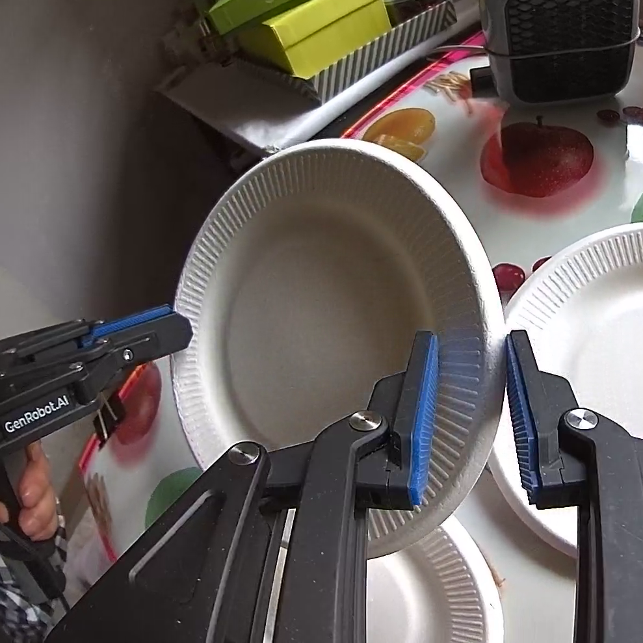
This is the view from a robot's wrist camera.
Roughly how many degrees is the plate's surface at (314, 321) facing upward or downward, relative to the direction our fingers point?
upward by 33°
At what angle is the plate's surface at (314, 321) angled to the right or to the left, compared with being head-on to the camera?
to the left by 36°
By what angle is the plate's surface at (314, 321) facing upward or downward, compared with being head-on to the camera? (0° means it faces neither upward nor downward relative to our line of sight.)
upward by 9°
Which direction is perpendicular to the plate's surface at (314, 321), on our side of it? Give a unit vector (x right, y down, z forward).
(-0.58, -0.13, -0.81)
